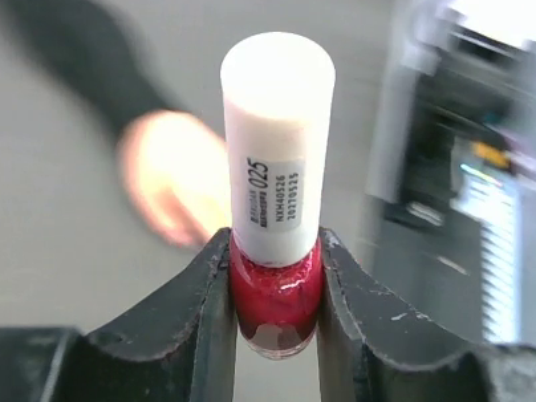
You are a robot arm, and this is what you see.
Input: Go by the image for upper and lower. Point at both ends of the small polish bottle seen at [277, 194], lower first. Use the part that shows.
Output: [279, 358] and [276, 32]
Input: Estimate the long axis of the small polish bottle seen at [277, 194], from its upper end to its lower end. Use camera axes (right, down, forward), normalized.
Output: [0.02, 0.73, 0.69]
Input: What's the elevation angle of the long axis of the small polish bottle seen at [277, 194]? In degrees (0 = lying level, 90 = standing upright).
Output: 73°
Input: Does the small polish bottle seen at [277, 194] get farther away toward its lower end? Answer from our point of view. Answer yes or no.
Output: Yes
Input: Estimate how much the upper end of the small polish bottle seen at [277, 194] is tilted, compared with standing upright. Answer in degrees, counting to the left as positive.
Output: 11
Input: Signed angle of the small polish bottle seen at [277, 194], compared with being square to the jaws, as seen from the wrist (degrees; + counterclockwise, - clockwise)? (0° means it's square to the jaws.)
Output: 0
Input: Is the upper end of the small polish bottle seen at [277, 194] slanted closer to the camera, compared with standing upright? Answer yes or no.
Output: No
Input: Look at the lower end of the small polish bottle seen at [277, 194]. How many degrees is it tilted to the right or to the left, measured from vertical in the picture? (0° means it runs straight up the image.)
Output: To the right by 1°
